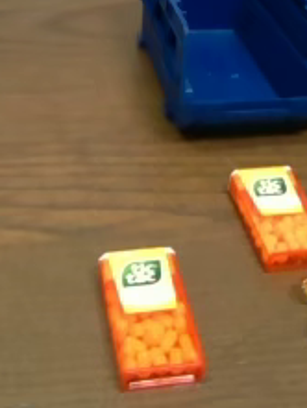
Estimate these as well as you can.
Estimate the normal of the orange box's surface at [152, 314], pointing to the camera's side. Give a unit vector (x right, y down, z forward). x=0.08, y=-0.67, z=-0.74
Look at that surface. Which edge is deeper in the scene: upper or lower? The upper edge
